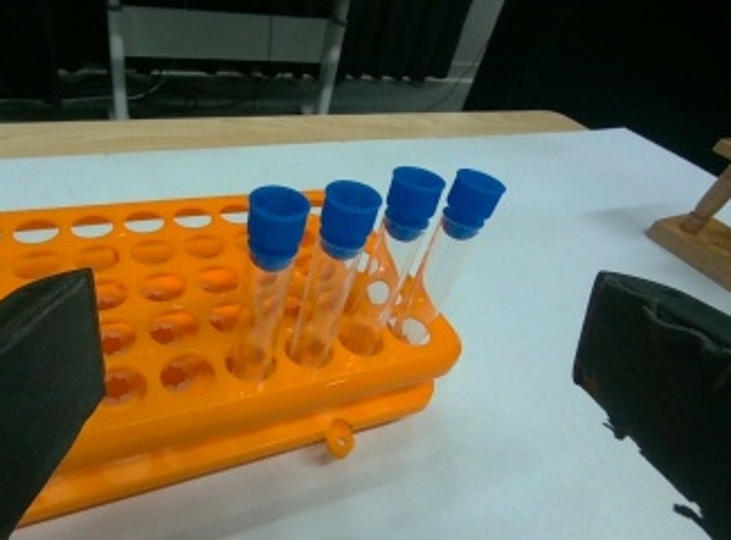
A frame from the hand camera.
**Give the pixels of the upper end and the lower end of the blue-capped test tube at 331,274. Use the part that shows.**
356,181 and 306,366

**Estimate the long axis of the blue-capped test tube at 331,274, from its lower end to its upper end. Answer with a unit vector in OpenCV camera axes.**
(0.24, -0.72, -0.65)

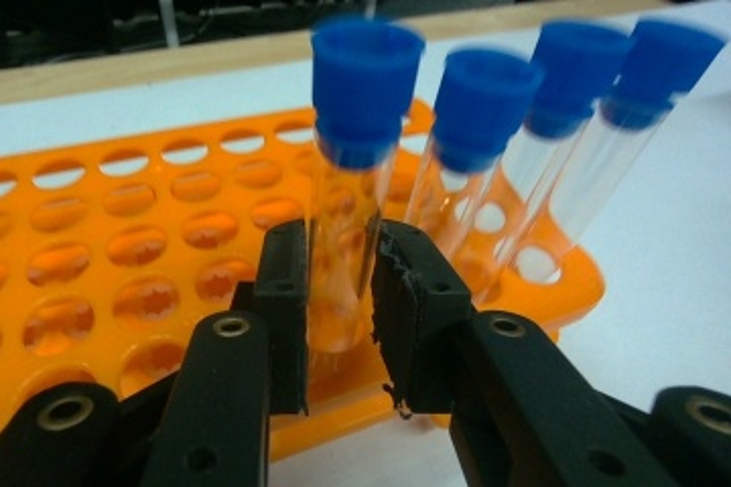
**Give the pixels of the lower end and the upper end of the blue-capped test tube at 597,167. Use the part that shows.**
528,280 and 685,25

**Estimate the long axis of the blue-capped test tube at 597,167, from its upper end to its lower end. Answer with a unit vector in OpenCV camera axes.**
(-0.08, 0.65, 0.76)

